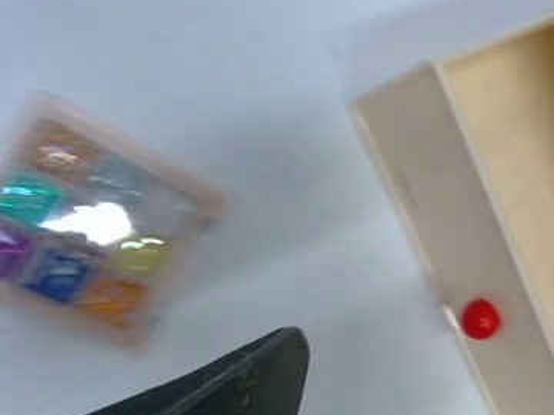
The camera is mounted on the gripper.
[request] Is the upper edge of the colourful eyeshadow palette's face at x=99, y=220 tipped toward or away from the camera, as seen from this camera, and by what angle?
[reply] away by 4 degrees
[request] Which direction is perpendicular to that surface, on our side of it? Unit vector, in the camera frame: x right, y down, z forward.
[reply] x=0.31, y=-0.09, z=-0.95
